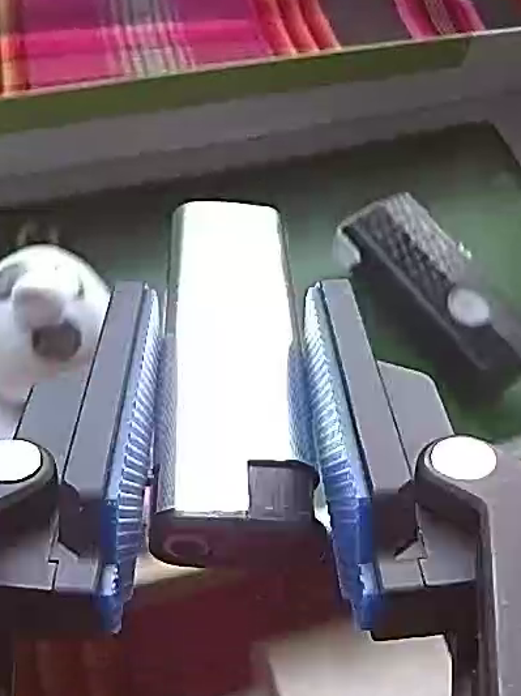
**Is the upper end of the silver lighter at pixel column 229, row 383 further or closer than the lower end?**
further

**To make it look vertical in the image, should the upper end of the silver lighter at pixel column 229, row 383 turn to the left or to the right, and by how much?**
turn it right by 1°

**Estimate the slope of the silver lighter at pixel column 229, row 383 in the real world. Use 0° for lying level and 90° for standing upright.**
14°

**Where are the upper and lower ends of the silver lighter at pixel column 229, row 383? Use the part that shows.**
column 227, row 200 and column 232, row 565

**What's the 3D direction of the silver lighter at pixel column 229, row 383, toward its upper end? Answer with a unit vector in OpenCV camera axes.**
(-0.04, -0.70, 0.71)

